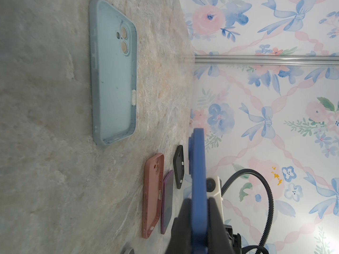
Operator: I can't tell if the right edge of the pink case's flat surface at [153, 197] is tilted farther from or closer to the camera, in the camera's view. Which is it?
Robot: farther from the camera
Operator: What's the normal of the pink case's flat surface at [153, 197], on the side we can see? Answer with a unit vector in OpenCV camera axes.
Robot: (0.97, 0.03, -0.26)
